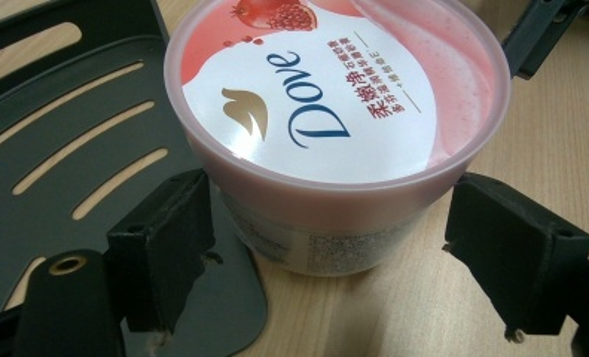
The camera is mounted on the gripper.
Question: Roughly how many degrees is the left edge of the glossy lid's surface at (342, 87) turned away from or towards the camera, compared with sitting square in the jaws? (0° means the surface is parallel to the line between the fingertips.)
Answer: 0 degrees

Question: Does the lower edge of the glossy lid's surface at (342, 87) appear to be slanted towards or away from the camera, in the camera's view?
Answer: towards the camera

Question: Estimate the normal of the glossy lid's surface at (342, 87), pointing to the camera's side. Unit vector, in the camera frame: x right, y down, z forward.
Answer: [-0.01, -0.49, -0.87]

